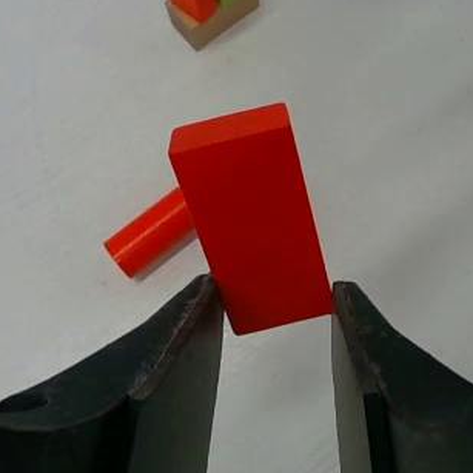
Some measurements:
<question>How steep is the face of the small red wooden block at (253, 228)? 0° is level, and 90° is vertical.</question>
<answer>46 deg.</answer>
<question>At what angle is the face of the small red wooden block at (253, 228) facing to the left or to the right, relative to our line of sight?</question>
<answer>To the right by 1 deg.</answer>
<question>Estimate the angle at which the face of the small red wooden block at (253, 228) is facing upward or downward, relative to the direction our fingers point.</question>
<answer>Upward by 19 deg.</answer>
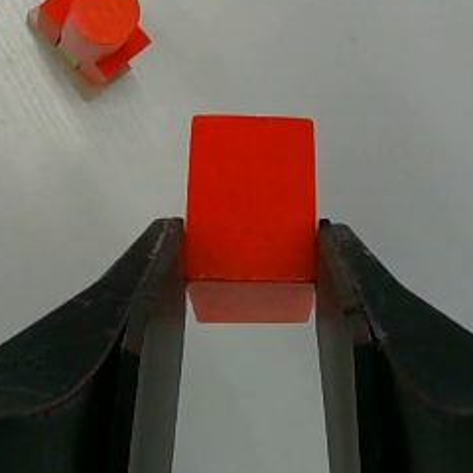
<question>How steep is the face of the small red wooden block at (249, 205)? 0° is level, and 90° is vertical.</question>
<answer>24 deg.</answer>
